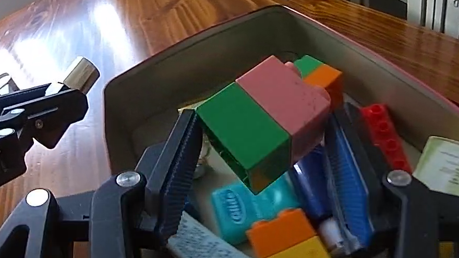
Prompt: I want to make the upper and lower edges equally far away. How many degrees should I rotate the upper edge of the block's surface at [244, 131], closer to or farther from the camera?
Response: Turn it 28° closer to the camera

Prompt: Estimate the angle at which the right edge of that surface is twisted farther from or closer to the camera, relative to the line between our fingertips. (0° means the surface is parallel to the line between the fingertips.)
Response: 2° closer to the camera

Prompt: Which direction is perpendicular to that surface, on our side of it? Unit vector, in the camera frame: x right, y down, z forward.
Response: (-0.12, -0.47, -0.88)

